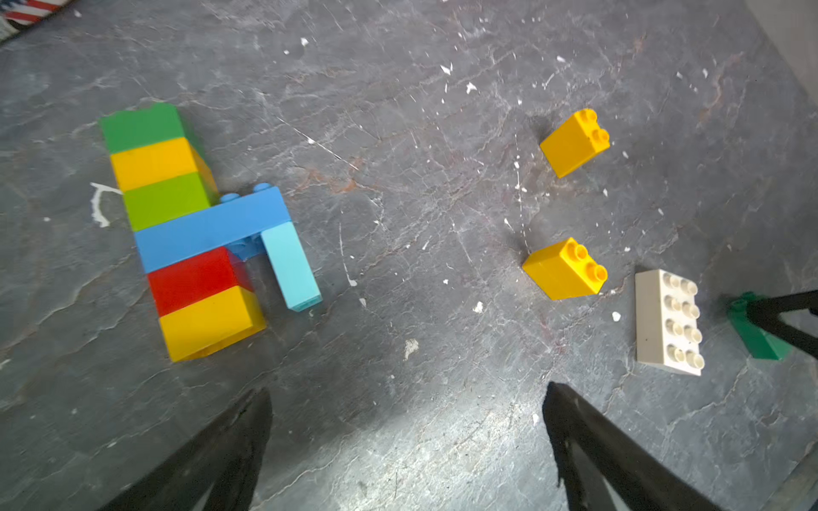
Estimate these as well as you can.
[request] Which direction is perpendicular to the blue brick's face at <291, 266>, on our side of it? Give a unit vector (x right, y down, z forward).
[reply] (0.26, -0.24, -0.94)
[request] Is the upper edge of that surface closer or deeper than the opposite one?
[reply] Deeper.
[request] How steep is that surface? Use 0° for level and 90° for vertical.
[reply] 1 degree.
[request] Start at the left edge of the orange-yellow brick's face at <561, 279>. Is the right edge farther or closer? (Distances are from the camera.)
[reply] Closer.
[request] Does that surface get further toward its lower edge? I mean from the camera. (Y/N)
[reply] Y
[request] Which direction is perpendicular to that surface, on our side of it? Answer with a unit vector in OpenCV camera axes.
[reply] (-0.68, 0.64, -0.35)
